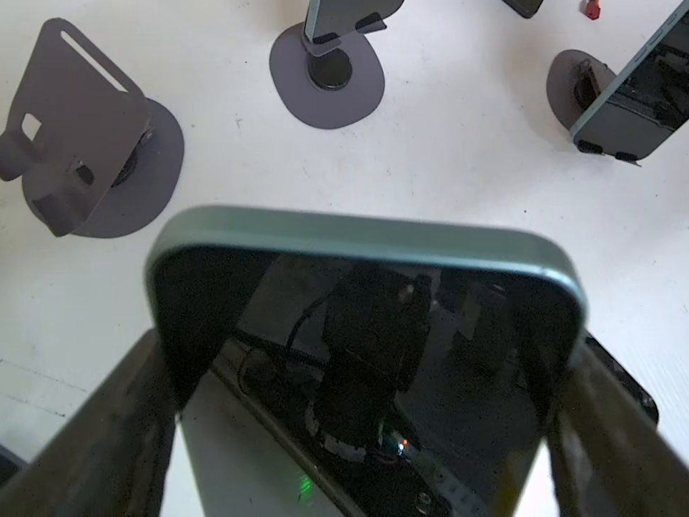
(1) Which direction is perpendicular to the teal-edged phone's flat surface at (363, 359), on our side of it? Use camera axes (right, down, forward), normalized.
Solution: [-0.07, 0.68, -0.73]
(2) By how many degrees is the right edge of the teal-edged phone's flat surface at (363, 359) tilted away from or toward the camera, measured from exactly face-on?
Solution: 4 degrees toward the camera.
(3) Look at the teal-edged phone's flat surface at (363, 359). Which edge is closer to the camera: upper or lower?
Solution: The upper edge.
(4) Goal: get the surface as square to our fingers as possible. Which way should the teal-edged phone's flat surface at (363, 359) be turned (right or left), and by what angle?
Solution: Turn it 3 degrees right.
